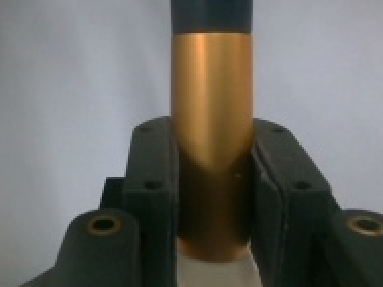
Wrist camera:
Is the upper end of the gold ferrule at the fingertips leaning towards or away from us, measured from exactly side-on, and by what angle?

Towards by 19 degrees

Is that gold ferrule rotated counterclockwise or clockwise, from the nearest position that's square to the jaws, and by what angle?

CCW by 5 degrees

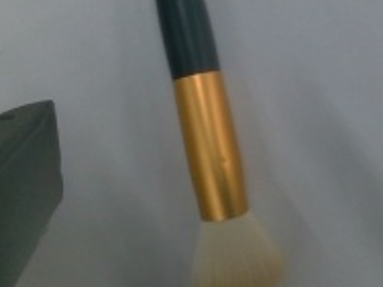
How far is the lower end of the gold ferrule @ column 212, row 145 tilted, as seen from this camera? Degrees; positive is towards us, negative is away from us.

-3

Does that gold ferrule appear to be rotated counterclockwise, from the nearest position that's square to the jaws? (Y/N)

Y

